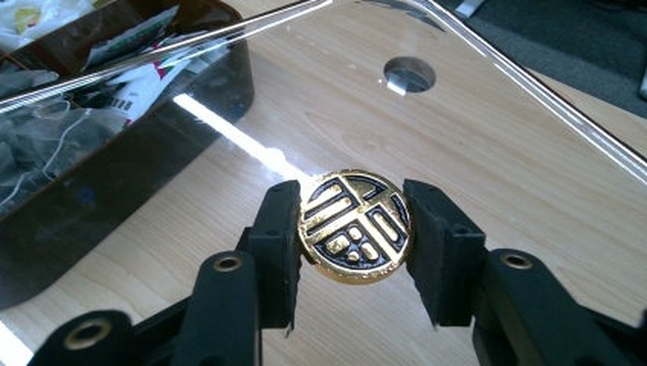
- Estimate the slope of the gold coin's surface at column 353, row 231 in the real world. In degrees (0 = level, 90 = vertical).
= 5°
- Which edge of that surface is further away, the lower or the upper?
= Upper
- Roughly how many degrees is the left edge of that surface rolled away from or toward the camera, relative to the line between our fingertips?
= 2° away
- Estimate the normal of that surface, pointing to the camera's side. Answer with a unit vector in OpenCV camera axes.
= x=-0.02, y=-0.49, z=-0.87
